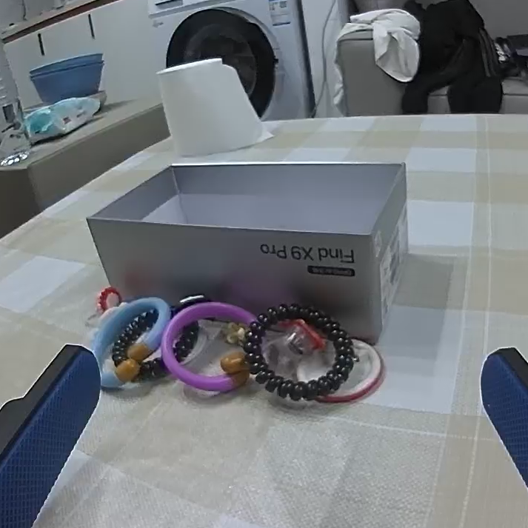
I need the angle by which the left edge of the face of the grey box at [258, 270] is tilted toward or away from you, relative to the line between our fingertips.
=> away from me by 21 deg
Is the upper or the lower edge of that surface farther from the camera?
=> the lower edge
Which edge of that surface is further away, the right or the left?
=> the left edge
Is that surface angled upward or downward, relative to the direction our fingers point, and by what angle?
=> downward by 13 deg
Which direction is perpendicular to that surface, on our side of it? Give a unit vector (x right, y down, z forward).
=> [-0.41, 0.51, -0.75]
